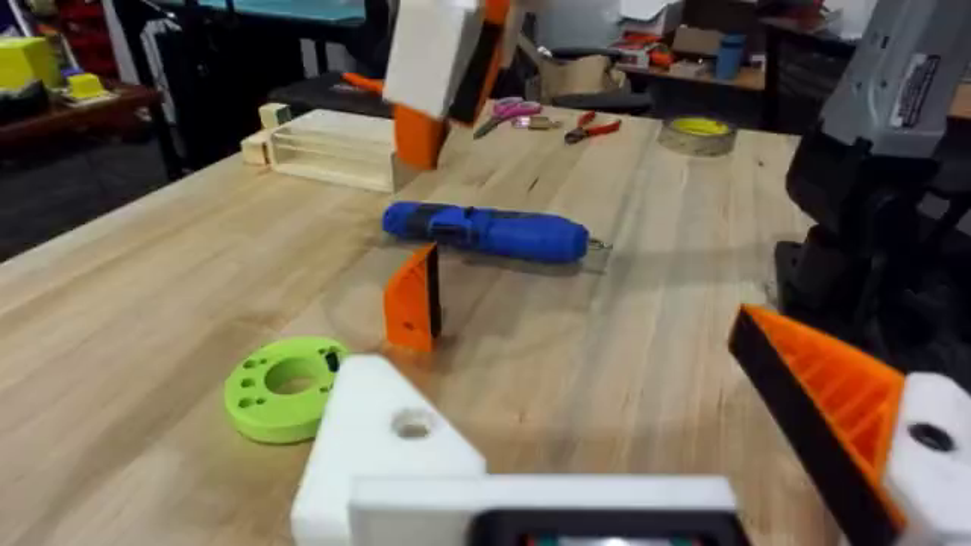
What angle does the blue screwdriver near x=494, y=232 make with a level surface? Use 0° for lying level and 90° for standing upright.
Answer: 1°
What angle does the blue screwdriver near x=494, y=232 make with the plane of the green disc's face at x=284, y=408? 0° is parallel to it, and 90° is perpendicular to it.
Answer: 2°
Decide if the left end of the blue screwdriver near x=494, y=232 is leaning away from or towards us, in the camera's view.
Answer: away
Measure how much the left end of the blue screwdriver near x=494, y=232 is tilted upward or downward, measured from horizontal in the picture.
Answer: 8° up
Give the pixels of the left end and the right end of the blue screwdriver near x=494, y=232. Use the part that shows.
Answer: x=383, y=217 and x=605, y=248
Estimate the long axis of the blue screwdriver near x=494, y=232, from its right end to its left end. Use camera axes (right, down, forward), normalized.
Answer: (-0.95, -0.15, 0.27)
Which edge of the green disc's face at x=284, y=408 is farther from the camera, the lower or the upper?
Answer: upper
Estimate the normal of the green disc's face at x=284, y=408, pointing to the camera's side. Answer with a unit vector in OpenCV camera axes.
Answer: (0.02, -0.84, -0.54)
